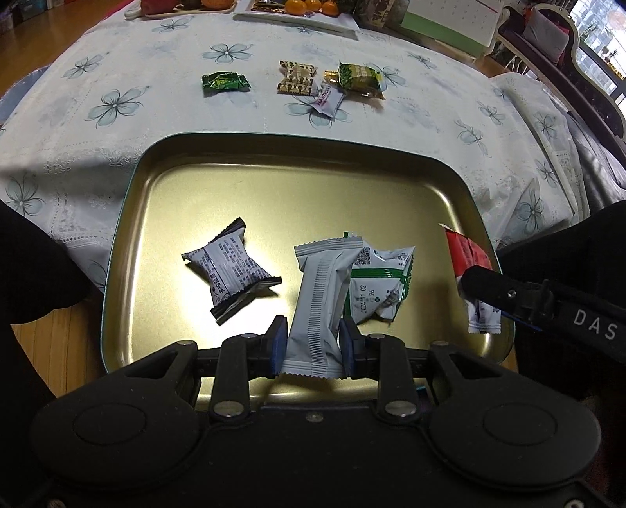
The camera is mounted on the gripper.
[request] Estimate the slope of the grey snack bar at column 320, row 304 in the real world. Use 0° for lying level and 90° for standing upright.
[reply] 3 degrees
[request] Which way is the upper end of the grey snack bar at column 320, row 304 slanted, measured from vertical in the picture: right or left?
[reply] right
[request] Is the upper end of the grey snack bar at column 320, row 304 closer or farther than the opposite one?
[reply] farther
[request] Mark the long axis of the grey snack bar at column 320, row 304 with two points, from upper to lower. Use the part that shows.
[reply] column 332, row 231 and column 308, row 378
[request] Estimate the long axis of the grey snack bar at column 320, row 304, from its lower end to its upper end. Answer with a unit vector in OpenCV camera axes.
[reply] x=0.16, y=-0.89, z=0.42
